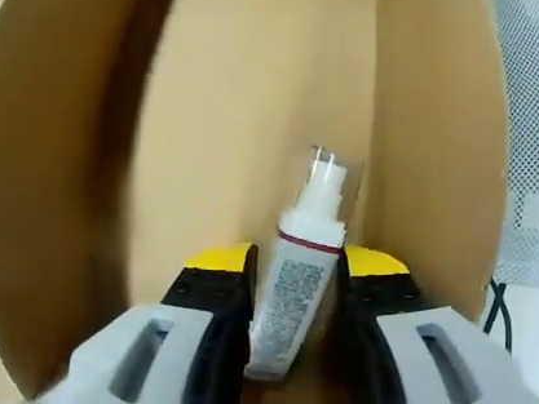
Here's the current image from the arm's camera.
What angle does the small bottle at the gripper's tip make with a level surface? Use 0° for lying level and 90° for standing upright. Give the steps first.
Ends: lower (258,381); upper (334,151)
Axis, upper to lower (right, down, forward): x=-0.31, y=0.95, z=-0.04
Up: x=0.08, y=0.13, z=-0.99
Result: 8°.
